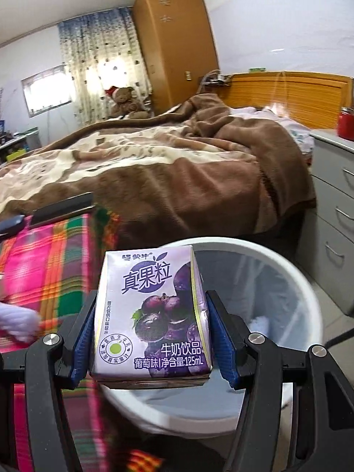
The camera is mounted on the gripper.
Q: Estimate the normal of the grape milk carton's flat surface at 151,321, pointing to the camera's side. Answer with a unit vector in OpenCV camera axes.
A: [-0.01, -0.71, -0.71]
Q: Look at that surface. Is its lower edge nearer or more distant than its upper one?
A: Nearer.
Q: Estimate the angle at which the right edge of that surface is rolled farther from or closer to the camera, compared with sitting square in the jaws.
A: Closer to the camera by 6 degrees.
